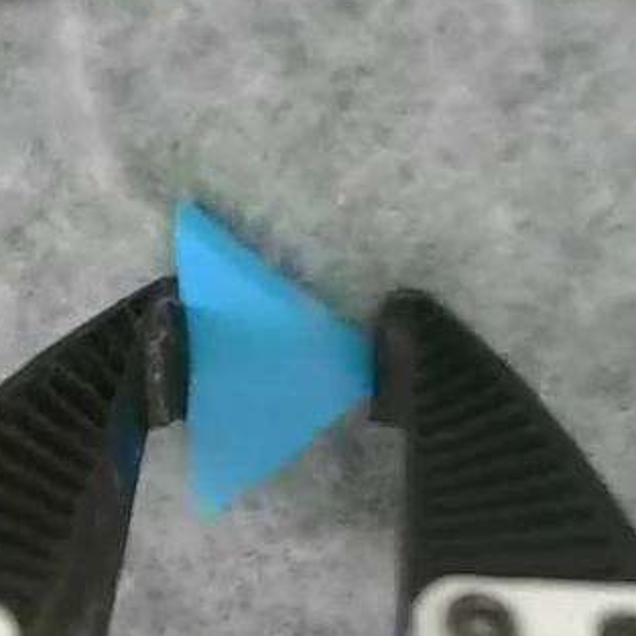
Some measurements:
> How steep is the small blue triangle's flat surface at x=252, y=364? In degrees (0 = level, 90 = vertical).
2 degrees
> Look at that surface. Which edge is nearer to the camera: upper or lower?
upper
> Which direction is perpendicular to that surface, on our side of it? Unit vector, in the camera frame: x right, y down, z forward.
(-0.02, 0.59, -0.81)
